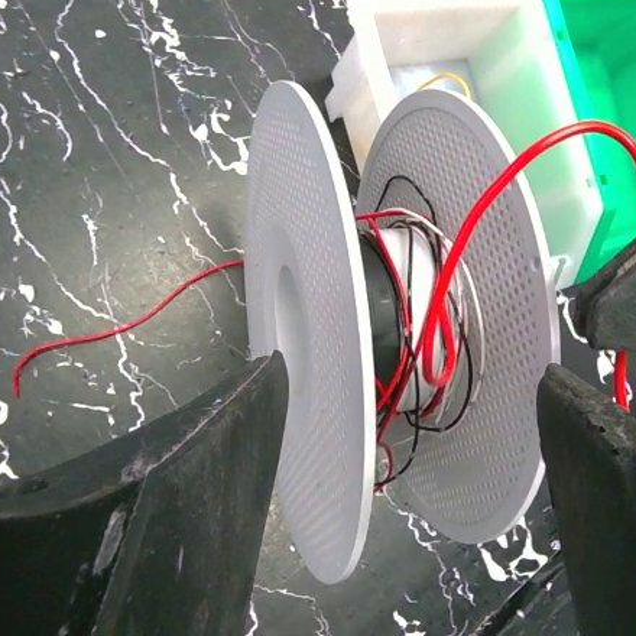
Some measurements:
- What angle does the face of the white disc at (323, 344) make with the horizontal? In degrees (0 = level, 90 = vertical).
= 86 degrees
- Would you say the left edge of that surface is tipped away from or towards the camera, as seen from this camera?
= away from the camera
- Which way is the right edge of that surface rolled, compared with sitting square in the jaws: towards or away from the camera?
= towards the camera
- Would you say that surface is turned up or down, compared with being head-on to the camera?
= down
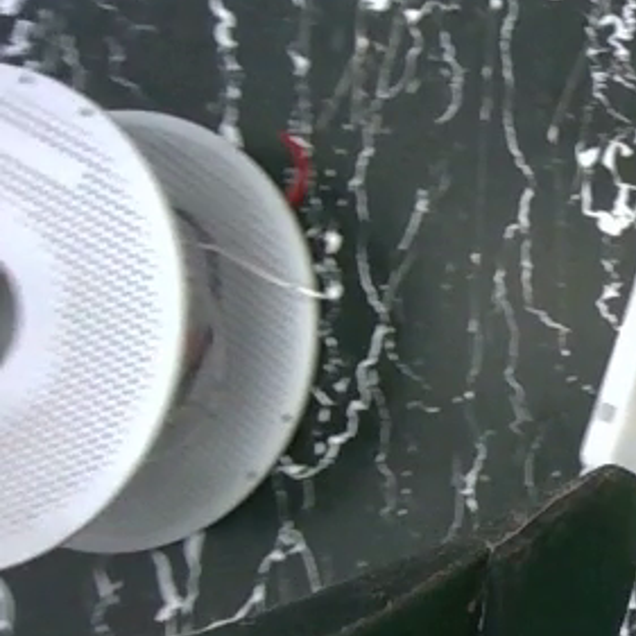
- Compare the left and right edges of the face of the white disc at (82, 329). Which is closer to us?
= the right edge
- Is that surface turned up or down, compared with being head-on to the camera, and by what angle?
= up by 6 degrees
